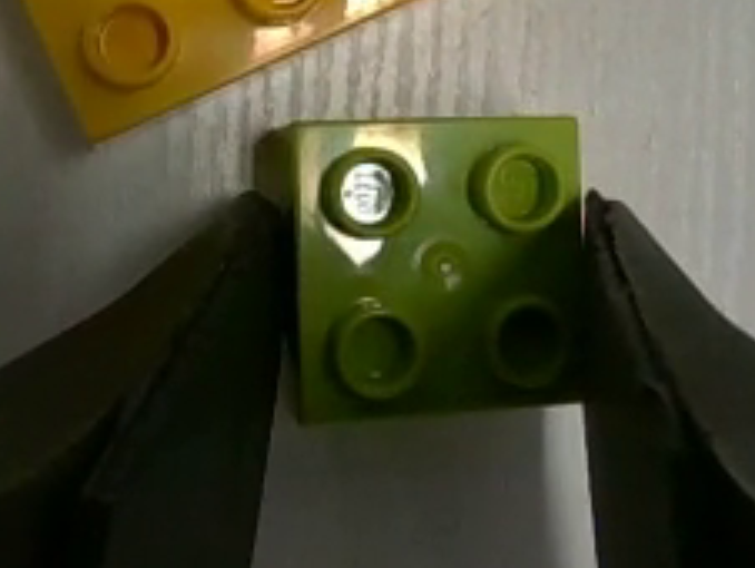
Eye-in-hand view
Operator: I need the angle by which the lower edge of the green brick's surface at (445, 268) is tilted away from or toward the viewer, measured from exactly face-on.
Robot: Away by 5 deg.
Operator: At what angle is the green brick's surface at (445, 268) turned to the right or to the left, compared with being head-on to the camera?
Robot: Right by 17 deg.
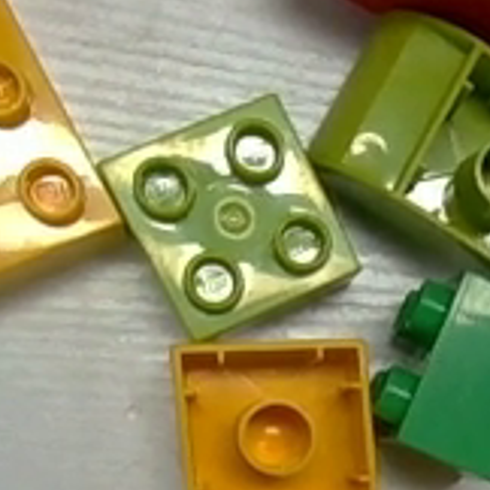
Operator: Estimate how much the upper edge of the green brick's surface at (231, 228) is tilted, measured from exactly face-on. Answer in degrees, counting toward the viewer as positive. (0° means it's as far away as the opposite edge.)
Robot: -9
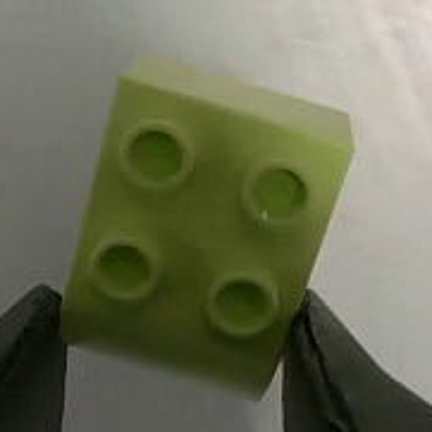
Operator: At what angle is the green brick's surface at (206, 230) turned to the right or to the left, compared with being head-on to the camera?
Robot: Left by 5 deg.
